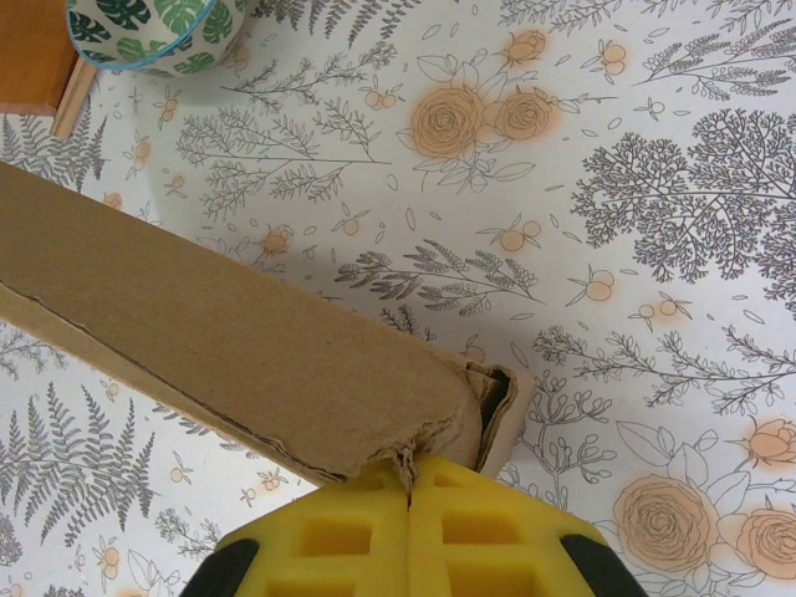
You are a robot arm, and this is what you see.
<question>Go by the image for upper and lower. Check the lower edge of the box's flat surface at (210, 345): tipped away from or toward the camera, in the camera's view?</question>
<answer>Toward</answer>
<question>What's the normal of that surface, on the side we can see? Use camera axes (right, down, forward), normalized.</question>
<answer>(0.06, -0.80, -0.60)</answer>
